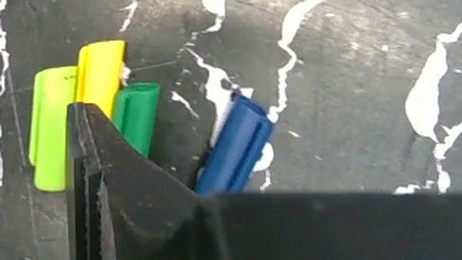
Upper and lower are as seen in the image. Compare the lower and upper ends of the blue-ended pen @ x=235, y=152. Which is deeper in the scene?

lower

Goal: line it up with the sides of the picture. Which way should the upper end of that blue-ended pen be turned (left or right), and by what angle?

turn it 29° left

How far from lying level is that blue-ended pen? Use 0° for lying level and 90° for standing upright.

3°

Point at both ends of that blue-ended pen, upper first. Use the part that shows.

x=261, y=105 and x=208, y=198

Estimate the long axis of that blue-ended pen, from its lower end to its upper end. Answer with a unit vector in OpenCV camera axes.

(0.48, -0.86, -0.17)

